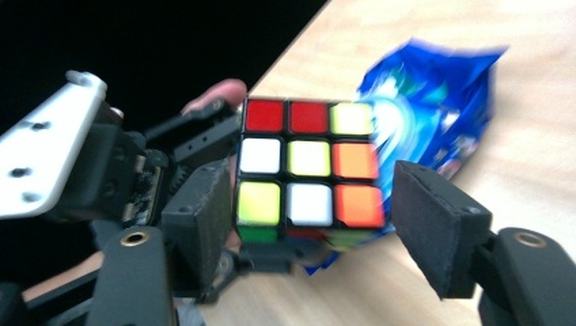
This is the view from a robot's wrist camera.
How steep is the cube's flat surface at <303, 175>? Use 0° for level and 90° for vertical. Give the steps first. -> Normal (right, down, forward): x=-0.01, y=-0.40, z=-0.92
Up: x=-0.57, y=-0.55, z=-0.61
Result: 38°.
